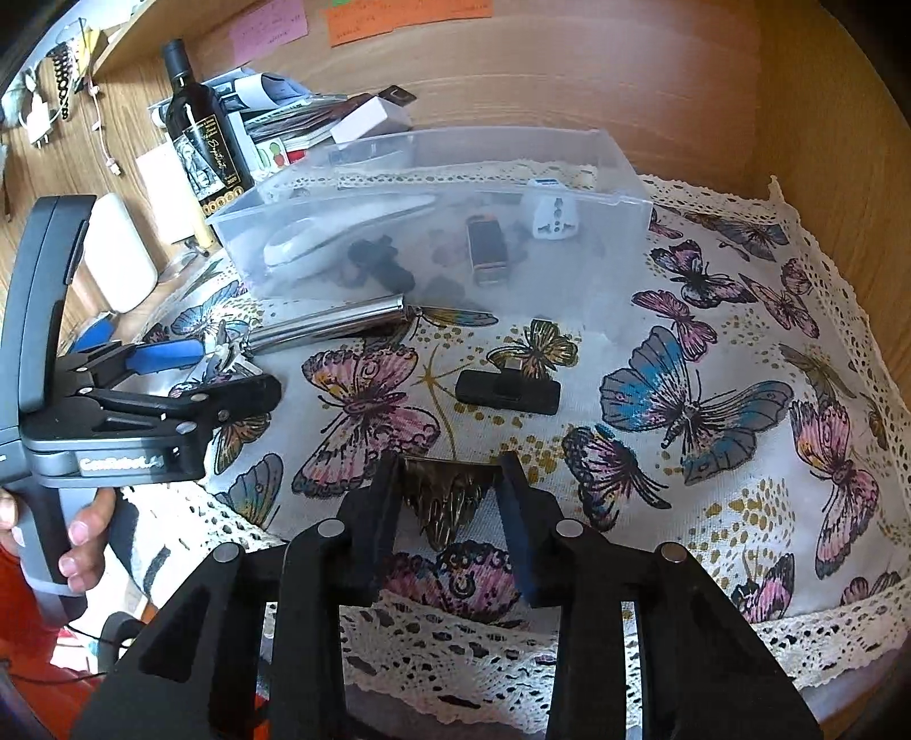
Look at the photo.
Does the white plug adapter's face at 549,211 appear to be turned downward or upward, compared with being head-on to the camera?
down

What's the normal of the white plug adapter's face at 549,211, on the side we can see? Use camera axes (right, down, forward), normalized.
x=-0.28, y=0.79, z=-0.55

